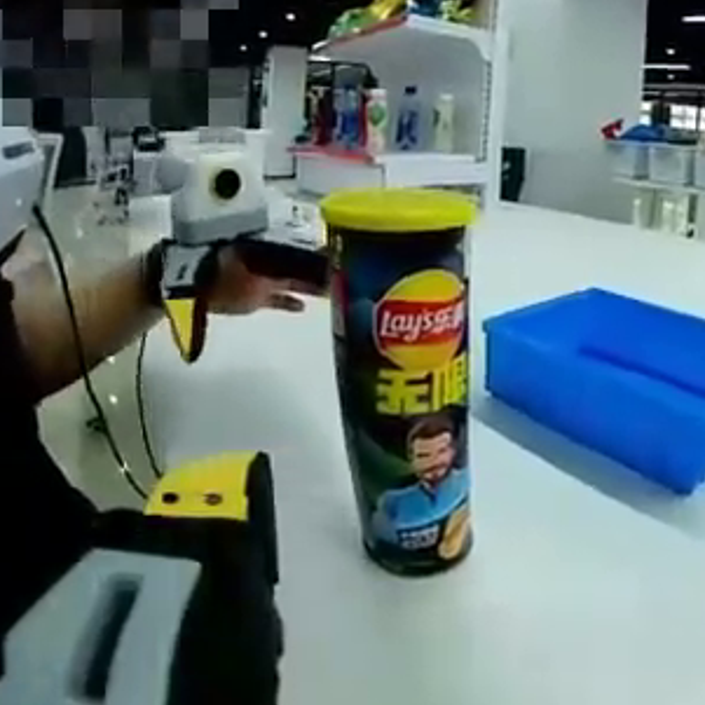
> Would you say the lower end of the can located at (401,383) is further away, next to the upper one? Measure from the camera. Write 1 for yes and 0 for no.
1
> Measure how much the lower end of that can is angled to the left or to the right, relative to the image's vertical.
To the right by 4°.
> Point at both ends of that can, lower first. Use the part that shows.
(422,574) and (396,190)
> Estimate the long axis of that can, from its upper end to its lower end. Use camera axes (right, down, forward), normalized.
[0.07, 0.90, 0.44]
